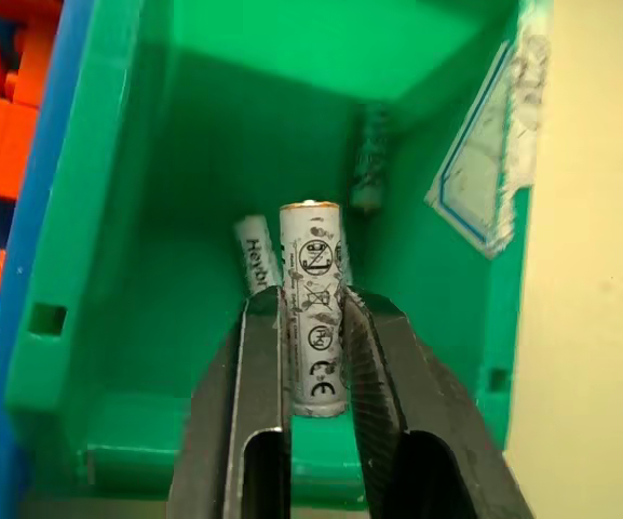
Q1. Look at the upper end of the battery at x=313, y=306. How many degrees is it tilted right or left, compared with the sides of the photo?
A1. 2 degrees left

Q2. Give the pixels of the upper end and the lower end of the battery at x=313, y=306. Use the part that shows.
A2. x=308, y=201 and x=317, y=417

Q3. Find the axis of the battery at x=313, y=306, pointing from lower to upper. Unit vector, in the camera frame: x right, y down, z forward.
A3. [-0.04, -0.99, 0.10]

